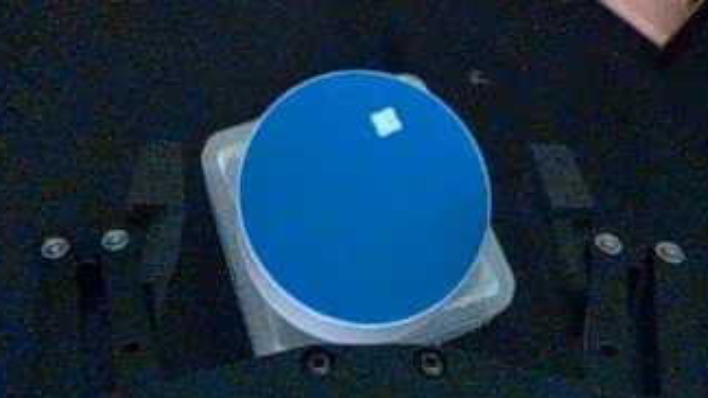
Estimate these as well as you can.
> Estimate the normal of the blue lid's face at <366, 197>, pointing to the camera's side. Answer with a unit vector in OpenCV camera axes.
[0.06, -0.23, -0.97]
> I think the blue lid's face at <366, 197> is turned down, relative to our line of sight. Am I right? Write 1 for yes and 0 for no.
0
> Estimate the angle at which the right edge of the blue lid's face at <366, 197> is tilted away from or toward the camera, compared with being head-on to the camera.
Away from the camera by 4 degrees
